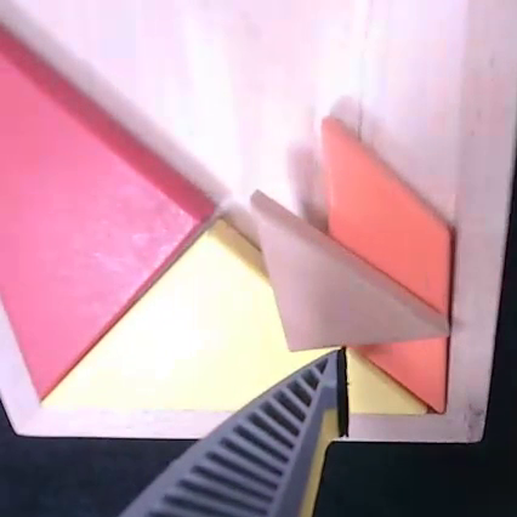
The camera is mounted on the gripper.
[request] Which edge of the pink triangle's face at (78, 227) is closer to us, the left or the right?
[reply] The right edge.
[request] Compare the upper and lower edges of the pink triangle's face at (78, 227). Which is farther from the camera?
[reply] The lower edge.
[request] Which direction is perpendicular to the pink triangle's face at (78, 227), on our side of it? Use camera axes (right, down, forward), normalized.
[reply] (-0.22, 0.41, -0.89)
